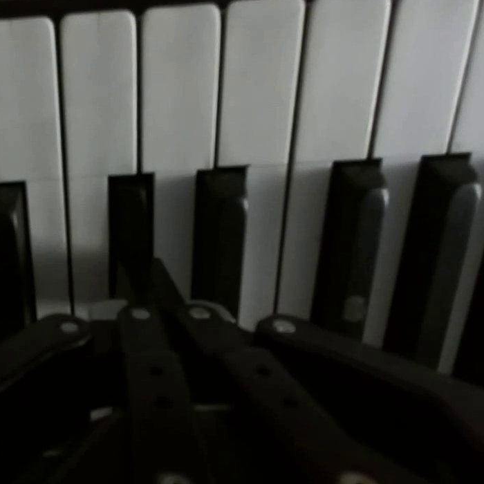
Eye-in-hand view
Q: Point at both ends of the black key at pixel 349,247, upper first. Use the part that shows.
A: 361,159 and 337,334
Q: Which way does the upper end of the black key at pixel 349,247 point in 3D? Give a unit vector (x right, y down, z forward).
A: (0.06, -0.94, -0.33)
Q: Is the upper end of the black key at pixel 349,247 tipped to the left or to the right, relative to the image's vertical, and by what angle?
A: to the right by 8°
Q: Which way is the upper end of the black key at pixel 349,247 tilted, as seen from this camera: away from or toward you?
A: toward me
